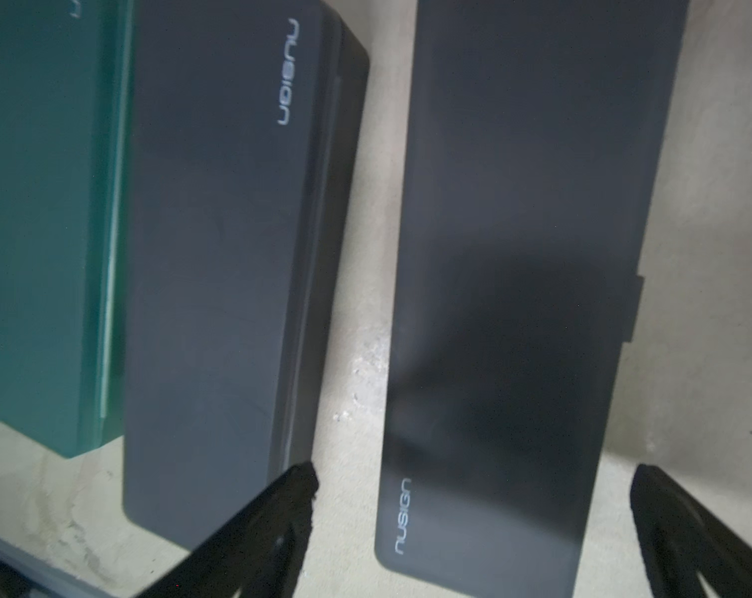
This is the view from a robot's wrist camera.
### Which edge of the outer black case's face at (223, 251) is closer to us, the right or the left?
The right edge

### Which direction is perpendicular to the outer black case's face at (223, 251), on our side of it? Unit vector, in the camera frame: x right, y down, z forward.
x=-0.46, y=0.15, z=-0.87

